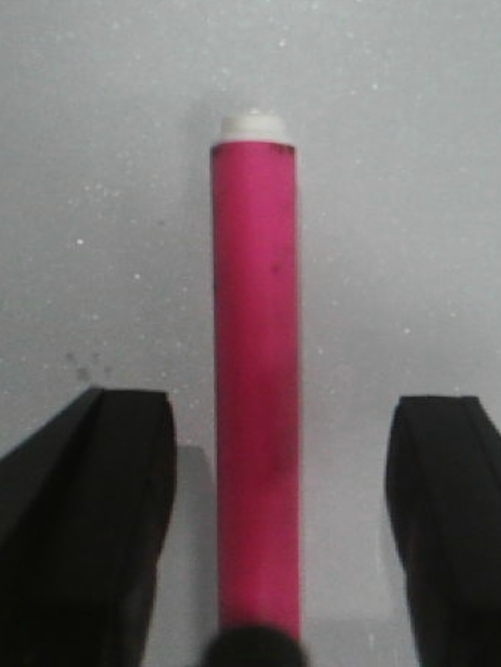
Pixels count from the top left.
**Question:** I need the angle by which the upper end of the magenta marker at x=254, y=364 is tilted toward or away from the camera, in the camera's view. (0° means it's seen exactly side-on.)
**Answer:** 8 deg toward the camera

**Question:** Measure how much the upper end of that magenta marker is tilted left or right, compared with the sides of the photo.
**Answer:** 1 deg left

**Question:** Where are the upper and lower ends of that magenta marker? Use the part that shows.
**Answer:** x=251, y=113 and x=257, y=639

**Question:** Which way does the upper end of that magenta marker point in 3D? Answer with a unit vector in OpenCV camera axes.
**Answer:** (-0.01, -1.00, -0.08)

